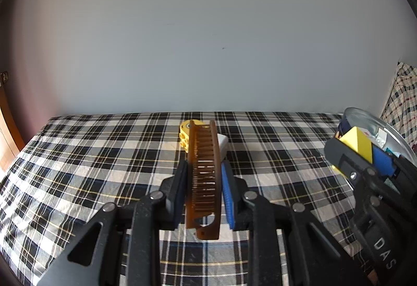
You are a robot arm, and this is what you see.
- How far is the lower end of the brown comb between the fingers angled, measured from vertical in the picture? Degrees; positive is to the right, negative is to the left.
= -2
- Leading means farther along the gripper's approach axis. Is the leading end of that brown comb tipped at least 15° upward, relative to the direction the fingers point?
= yes
